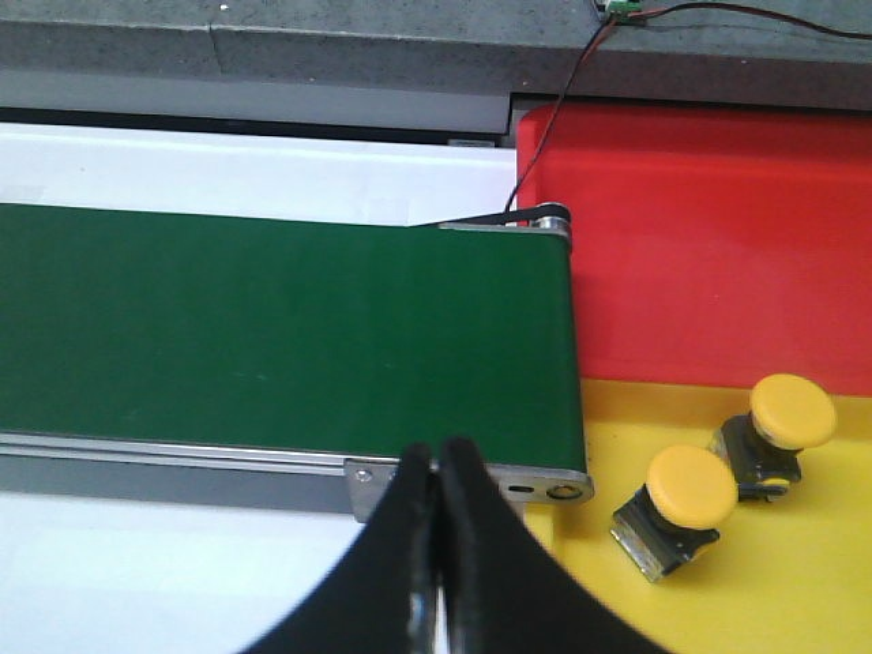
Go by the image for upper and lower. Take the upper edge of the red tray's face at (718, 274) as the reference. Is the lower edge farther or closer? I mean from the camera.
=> Closer.
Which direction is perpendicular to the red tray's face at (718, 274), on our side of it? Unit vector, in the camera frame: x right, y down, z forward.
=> (0.00, -0.60, -0.80)
